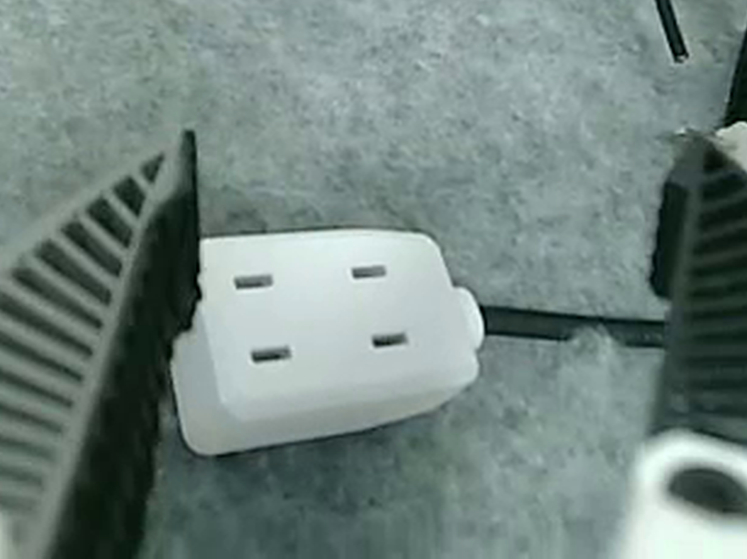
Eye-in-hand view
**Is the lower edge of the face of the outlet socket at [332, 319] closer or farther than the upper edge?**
Closer

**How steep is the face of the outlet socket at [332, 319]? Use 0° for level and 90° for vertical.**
3°

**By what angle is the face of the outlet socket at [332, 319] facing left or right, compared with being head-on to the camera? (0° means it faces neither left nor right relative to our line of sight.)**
Right by 25°

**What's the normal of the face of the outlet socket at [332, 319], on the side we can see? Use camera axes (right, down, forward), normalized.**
x=0.41, y=-0.39, z=-0.82

